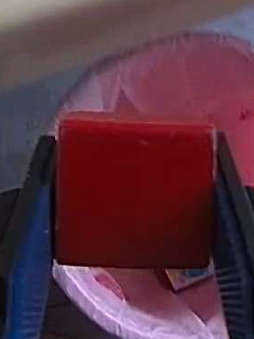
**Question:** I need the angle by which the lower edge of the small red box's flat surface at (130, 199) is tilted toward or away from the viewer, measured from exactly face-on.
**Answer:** 9° away from the viewer

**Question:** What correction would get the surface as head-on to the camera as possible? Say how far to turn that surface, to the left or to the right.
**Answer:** turn it 1° to the left

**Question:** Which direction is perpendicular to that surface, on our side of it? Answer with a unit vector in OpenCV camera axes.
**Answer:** [0.02, 0.10, -0.99]

